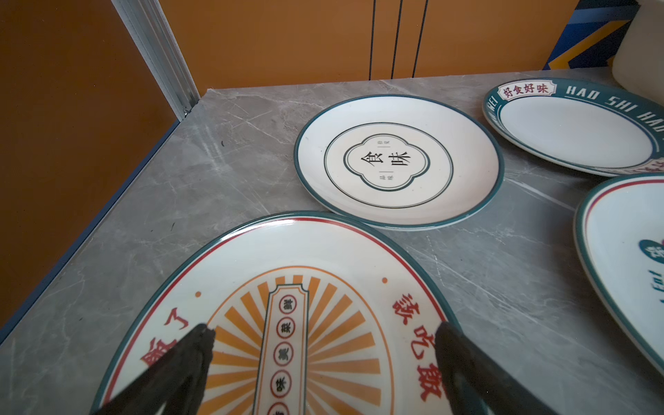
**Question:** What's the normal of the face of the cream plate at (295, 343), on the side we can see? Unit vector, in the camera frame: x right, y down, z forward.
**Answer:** [-0.06, -0.64, -0.77]

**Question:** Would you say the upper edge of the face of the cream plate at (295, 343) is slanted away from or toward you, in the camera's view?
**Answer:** Away.

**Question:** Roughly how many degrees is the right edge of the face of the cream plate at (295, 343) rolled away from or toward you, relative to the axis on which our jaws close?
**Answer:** 5° toward.

